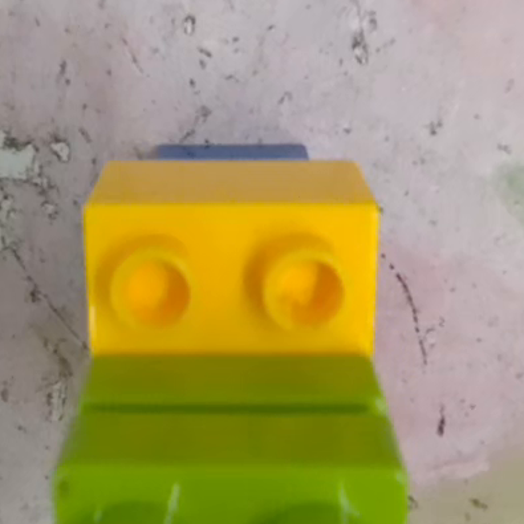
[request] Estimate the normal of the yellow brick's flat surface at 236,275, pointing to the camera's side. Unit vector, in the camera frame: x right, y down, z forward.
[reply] [0.04, 0.09, -0.99]
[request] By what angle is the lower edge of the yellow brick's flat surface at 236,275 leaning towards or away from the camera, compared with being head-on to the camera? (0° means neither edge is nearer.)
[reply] away by 6°
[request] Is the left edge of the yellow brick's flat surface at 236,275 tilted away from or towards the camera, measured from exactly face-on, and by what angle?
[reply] towards by 1°
